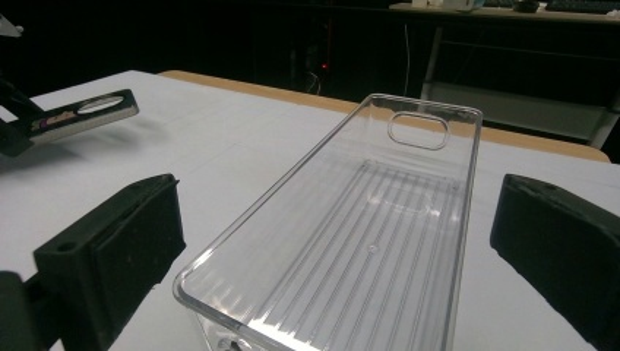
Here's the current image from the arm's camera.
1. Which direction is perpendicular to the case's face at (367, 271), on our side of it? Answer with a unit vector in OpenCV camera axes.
[0.02, -0.83, -0.56]
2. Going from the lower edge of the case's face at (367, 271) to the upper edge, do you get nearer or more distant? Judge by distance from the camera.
More distant
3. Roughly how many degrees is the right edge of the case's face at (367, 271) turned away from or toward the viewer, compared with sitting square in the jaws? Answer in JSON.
{"direction": "away", "degrees": 1}
